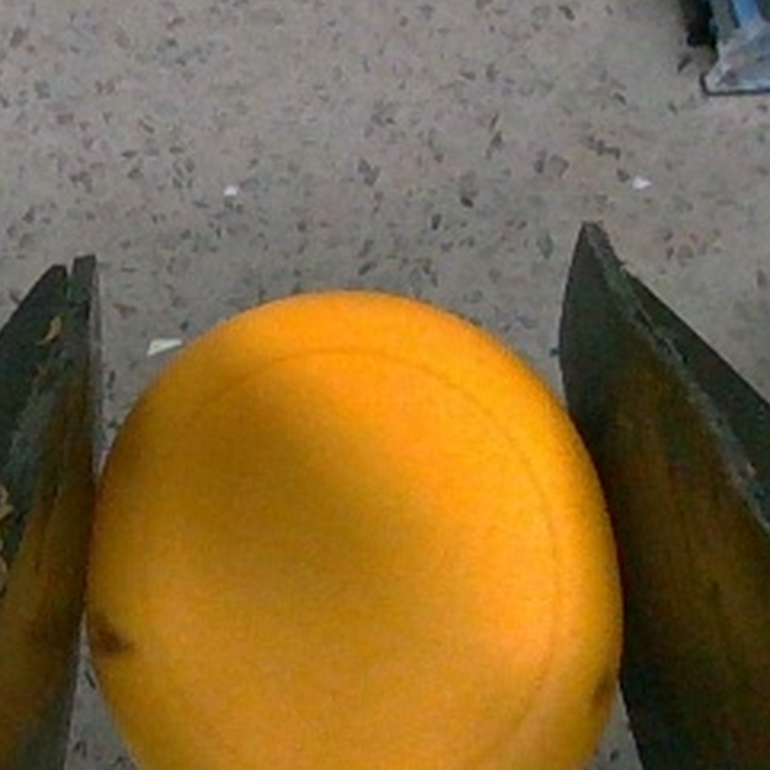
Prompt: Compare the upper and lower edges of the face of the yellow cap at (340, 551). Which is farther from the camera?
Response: the upper edge

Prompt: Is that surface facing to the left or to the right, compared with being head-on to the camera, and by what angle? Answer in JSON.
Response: {"direction": "none", "degrees": 0}

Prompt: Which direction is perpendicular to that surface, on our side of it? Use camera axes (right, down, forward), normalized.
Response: x=0.04, y=-0.28, z=-0.96

